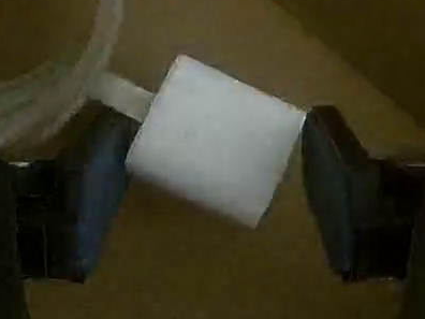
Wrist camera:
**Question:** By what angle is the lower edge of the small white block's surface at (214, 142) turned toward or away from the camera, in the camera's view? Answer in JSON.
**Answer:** {"direction": "toward", "degrees": 5}

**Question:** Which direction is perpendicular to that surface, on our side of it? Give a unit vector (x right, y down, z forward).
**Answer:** [0.01, -0.07, -1.00]

